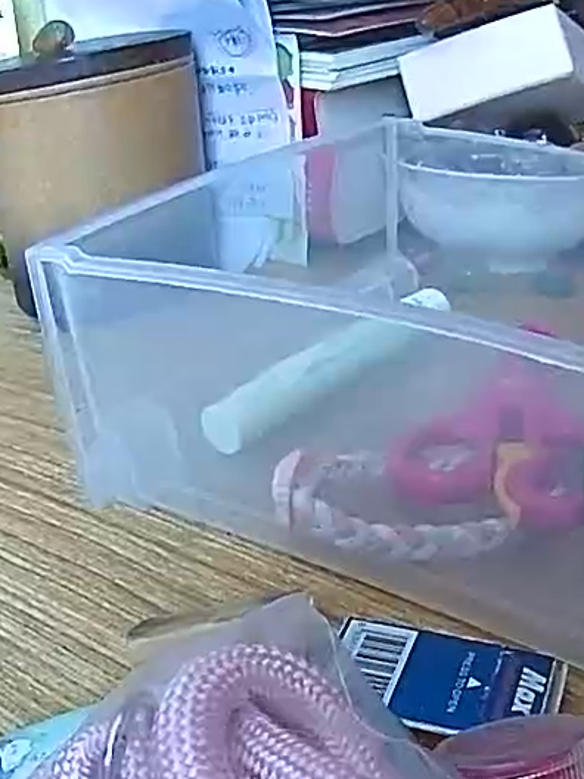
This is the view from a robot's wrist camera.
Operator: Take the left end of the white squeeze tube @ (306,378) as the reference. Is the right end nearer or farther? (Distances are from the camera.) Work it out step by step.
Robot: Ends: right (410,320); left (205,440)
Axis, left to right (right, down, forward): (0.57, -0.34, -0.75)
Result: Nearer
